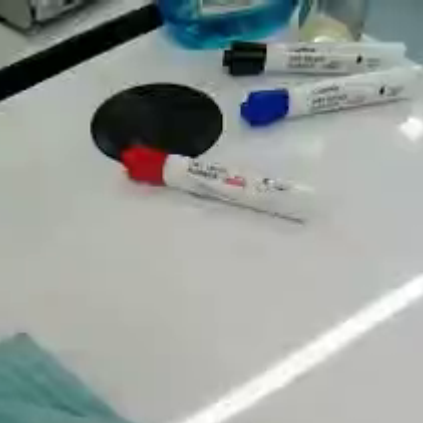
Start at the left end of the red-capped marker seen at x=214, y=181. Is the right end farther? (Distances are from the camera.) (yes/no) No
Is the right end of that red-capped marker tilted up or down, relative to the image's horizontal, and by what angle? 14° down
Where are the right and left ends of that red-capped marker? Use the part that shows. x=309, y=206 and x=120, y=158
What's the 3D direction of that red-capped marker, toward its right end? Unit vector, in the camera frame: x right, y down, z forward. x=0.94, y=0.26, z=-0.23
